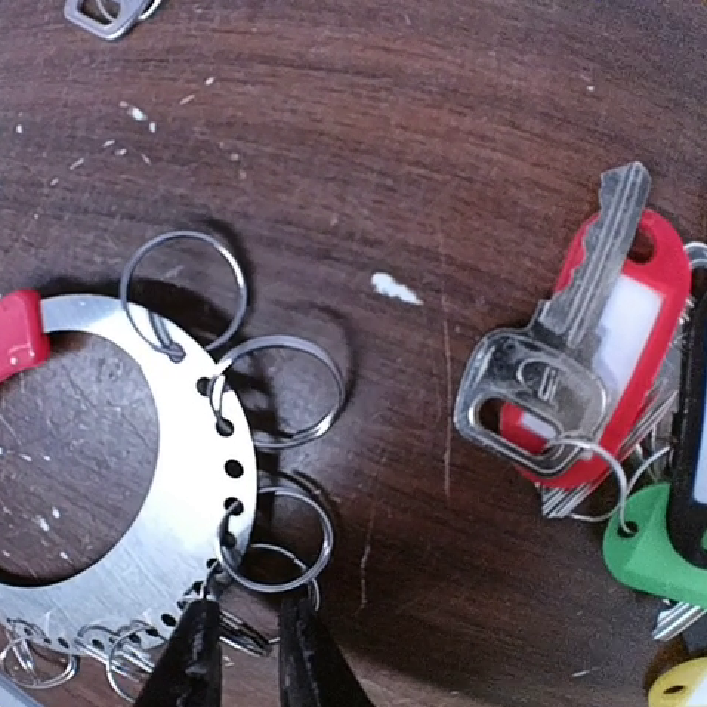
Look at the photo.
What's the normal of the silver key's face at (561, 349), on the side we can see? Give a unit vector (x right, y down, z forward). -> x=-0.27, y=0.16, z=-0.95
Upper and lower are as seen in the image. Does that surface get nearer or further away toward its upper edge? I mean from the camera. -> Nearer.
